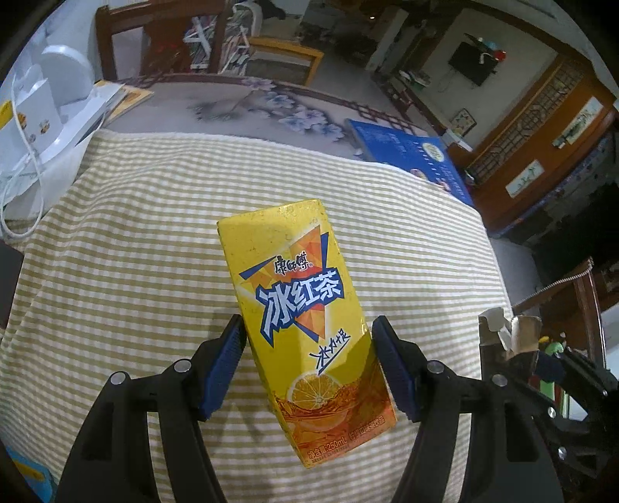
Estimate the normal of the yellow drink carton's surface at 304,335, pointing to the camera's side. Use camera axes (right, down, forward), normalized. [0.25, -0.27, -0.93]
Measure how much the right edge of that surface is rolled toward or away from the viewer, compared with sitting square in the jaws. Away by 14°.
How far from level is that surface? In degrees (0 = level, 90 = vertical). 14°.
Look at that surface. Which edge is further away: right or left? Right.
